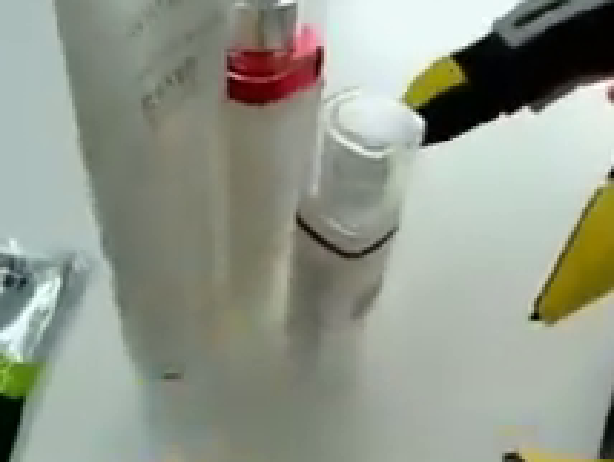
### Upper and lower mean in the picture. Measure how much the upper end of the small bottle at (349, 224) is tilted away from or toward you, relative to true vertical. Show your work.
Ends: upper (384, 96); lower (312, 351)
Axis, lower to upper (right, down, forward): [0.18, -0.78, -0.61]
Up: [0.11, -0.70, -0.71]
Result: away by 8 degrees

